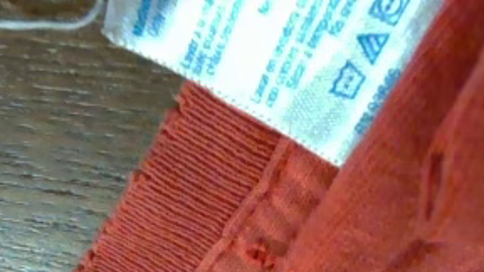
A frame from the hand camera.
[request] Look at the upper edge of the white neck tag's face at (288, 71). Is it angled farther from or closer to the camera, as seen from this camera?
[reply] closer
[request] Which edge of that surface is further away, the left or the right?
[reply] left
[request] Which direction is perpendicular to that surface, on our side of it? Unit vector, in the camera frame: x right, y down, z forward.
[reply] x=-0.30, y=0.25, z=-0.92
